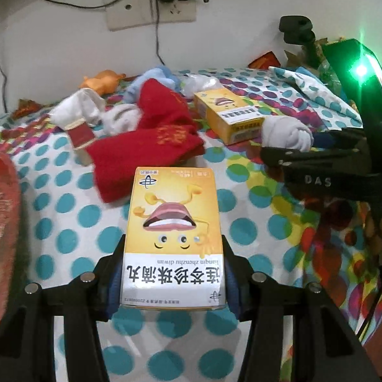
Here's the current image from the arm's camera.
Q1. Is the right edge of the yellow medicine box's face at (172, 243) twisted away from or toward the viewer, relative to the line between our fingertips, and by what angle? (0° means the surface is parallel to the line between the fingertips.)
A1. 0°.

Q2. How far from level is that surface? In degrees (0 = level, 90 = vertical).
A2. 5°.

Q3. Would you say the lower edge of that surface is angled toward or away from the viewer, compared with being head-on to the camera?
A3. Toward the viewer.

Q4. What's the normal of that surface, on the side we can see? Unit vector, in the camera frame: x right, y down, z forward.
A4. x=0.08, y=-0.54, z=-0.84

